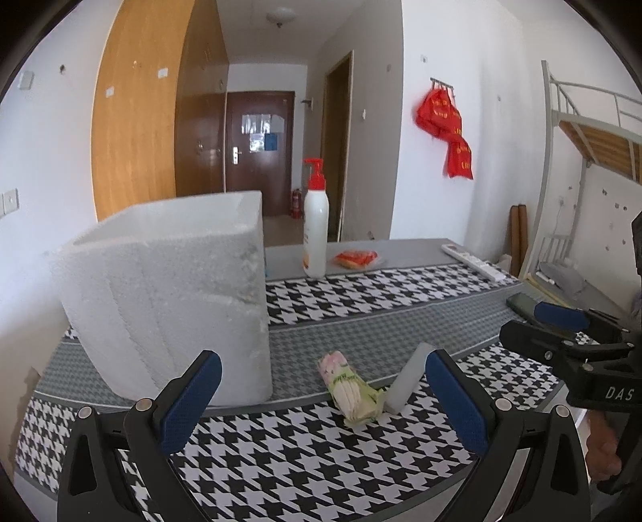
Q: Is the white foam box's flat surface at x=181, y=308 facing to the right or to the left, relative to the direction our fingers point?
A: Right.
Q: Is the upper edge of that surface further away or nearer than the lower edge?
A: Nearer.
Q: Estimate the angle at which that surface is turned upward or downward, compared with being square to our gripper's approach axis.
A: 13° down.
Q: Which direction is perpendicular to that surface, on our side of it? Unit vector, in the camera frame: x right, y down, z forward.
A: x=0.22, y=0.40, z=-0.89
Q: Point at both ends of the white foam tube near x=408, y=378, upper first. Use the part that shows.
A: x=427, y=342 and x=387, y=412
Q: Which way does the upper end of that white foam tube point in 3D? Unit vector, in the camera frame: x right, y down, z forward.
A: x=0.60, y=-0.33, z=0.73
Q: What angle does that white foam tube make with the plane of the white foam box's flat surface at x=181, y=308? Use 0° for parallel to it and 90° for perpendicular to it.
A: 40°.
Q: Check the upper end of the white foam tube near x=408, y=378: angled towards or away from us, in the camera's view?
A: Away.
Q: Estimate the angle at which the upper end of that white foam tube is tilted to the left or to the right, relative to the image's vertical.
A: 29° right.
